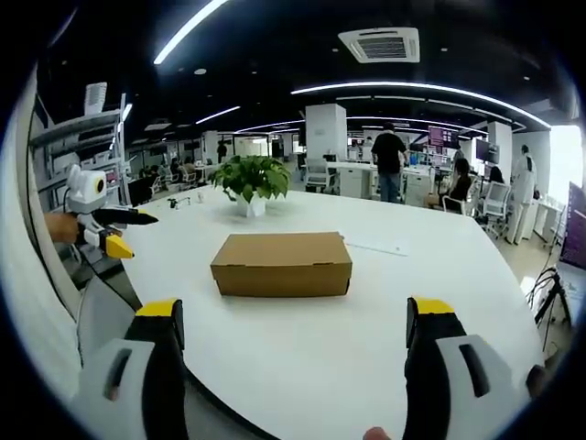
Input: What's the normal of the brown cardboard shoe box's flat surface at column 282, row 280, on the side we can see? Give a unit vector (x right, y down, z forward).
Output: x=-0.02, y=0.37, z=-0.93
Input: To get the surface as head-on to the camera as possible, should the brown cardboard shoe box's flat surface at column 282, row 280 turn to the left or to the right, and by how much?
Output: Turn it right by 5 deg
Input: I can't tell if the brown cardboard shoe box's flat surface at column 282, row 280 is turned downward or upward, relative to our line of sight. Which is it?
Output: Down
